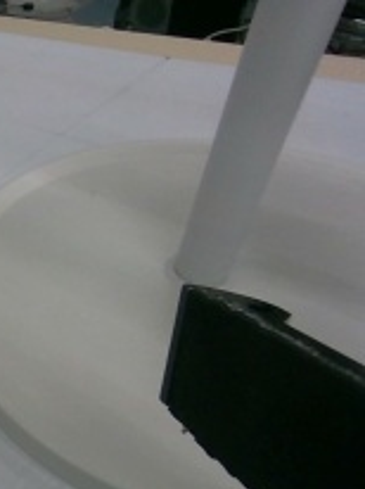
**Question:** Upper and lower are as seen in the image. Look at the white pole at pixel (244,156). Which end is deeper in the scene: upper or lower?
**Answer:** Lower

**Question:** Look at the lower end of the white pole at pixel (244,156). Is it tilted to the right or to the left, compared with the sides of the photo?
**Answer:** Left

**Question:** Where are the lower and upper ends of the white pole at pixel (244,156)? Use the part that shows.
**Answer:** (195,284) and (304,1)

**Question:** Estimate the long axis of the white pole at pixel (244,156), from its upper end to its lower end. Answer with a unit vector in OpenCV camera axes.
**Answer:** (-0.20, 0.76, 0.61)

